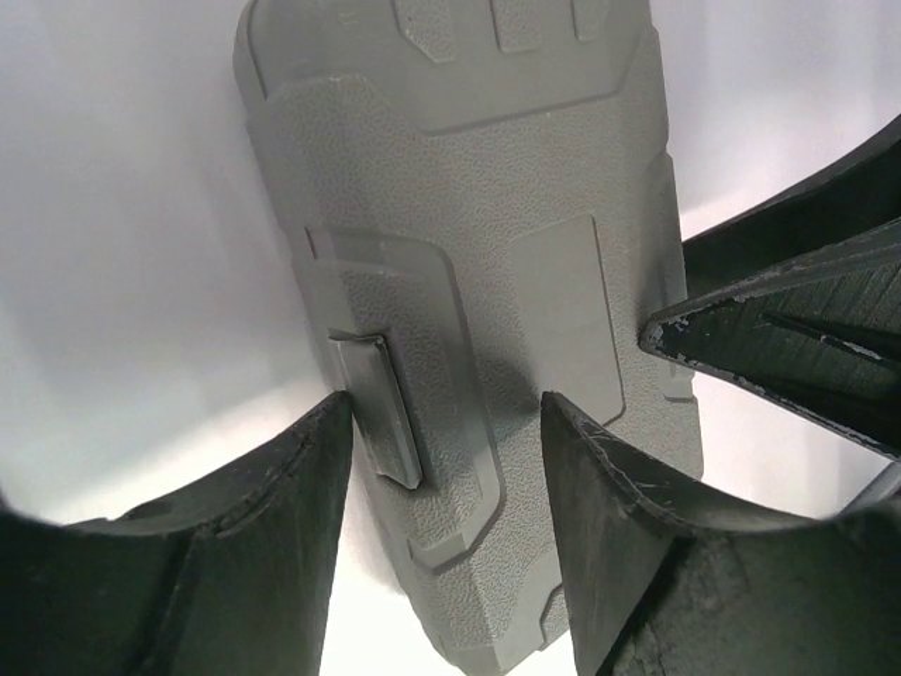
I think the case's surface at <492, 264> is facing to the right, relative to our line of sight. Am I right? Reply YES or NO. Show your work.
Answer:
Normal (right, down, forward): x=0.53, y=0.14, z=-0.83
Result: YES
